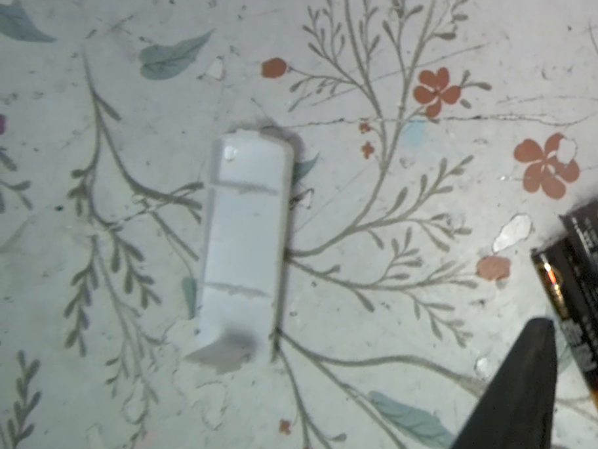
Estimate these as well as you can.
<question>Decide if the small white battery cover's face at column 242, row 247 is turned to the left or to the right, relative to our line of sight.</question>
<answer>Left</answer>
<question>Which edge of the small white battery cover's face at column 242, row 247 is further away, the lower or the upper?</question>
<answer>Lower</answer>
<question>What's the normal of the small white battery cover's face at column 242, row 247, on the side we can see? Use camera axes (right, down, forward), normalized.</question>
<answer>[-0.67, 0.23, -0.70]</answer>
